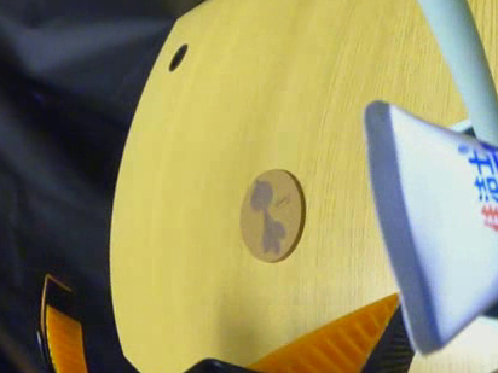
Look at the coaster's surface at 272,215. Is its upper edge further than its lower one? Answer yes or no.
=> yes
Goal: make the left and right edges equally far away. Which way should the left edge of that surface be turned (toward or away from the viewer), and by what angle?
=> turn it 52 degrees toward the viewer
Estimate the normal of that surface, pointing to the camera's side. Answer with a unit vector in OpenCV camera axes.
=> x=-0.80, y=-0.22, z=-0.55
